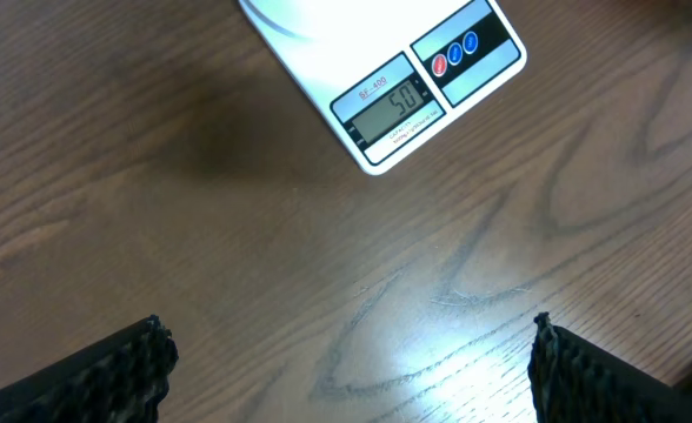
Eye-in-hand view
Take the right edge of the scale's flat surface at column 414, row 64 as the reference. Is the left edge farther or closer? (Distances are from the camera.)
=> Closer.
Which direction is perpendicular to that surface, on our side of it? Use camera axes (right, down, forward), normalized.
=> x=0.08, y=0.04, z=-1.00
